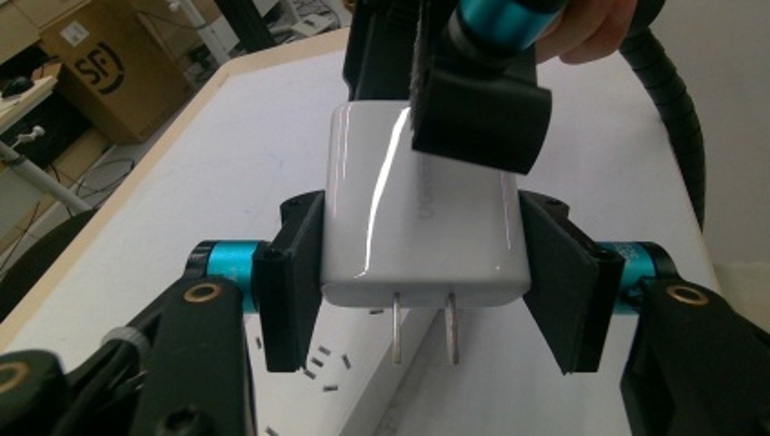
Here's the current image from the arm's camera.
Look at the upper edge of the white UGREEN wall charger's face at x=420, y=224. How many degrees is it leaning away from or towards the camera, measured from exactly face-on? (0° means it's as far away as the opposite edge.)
away by 25 degrees
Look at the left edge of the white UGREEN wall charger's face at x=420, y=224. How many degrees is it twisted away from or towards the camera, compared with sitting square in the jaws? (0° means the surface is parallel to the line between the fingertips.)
0 degrees
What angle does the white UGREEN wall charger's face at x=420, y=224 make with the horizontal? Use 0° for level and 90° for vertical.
25 degrees
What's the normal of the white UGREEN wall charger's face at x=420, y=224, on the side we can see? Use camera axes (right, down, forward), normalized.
[0.00, -0.43, -0.90]
